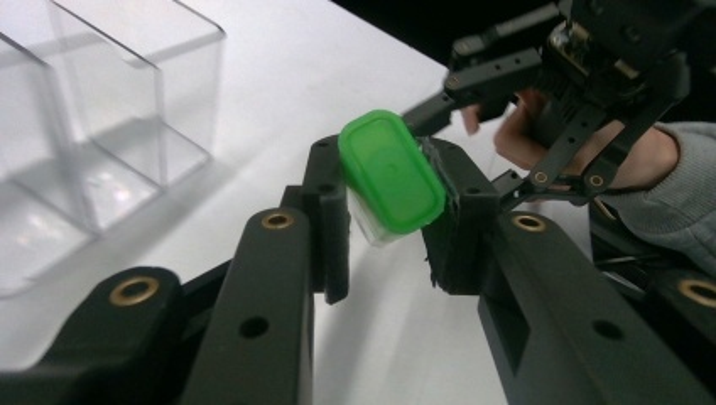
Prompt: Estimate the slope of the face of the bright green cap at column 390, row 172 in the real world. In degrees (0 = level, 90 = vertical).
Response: 40 deg

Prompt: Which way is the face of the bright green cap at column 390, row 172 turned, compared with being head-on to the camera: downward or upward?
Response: up

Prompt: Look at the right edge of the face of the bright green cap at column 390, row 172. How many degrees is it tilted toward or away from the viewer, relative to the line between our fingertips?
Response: toward by 5 deg

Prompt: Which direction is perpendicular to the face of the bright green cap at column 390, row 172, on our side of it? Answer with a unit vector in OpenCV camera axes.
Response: [-0.10, -0.19, -0.98]

